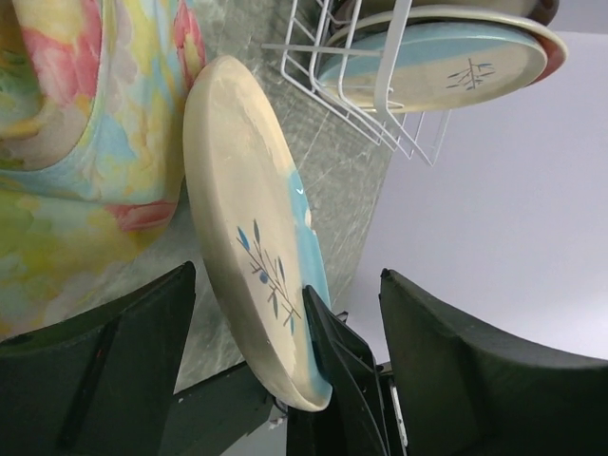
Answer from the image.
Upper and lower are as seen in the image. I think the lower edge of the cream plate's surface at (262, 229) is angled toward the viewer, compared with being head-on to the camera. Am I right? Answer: yep
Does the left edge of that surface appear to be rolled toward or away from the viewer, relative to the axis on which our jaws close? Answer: toward the viewer
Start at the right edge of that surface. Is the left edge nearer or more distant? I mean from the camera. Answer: nearer
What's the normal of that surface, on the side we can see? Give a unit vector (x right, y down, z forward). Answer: [0.96, -0.24, -0.17]
